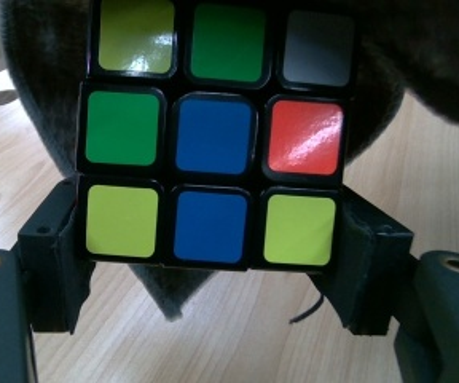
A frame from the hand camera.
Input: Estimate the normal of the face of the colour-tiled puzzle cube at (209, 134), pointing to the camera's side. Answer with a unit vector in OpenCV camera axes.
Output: x=0.19, y=0.08, z=-0.98
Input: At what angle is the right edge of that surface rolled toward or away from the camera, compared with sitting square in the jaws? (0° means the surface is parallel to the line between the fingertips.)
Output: 0 degrees
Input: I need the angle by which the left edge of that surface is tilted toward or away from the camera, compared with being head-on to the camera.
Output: 8 degrees toward
